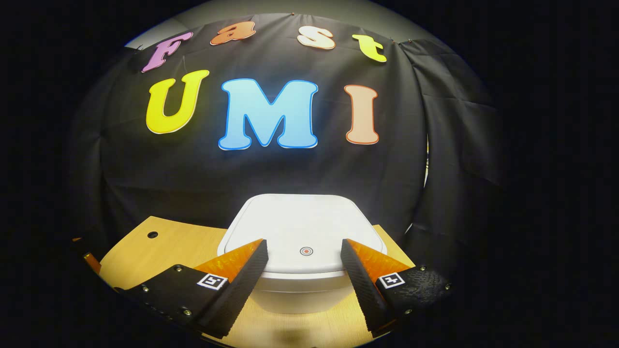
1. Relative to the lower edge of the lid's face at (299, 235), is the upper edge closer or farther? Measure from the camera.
farther
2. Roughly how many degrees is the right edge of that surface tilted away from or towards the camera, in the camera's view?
away by 2°
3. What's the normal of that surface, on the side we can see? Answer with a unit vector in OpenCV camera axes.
[0.06, -0.96, -0.29]
